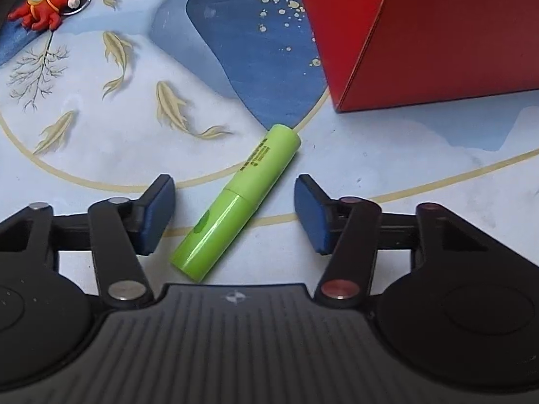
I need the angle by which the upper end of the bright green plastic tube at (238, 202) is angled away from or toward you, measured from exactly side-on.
12 deg away
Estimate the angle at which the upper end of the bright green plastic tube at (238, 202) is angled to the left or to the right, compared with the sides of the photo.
37 deg right
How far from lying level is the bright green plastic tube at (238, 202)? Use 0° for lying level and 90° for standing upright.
2 deg
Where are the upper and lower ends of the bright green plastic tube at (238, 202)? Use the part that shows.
(291, 129) and (183, 272)
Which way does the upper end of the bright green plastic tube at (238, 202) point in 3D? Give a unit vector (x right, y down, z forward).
[0.55, -0.80, 0.24]
